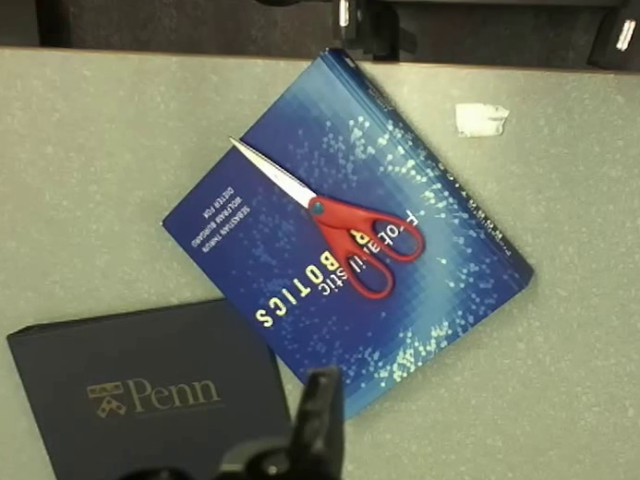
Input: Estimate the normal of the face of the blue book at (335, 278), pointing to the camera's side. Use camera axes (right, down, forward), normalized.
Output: x=-0.36, y=0.19, z=-0.91
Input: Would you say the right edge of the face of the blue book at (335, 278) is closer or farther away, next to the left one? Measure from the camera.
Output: closer
